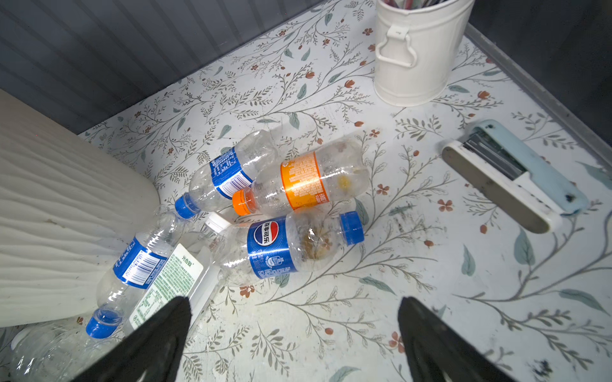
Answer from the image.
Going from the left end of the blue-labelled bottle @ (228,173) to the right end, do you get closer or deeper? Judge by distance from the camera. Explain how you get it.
Ends: right (272,136); left (179,214)
Axis, left to right (right, down, forward): [0.80, -0.58, -0.12]
Result: closer
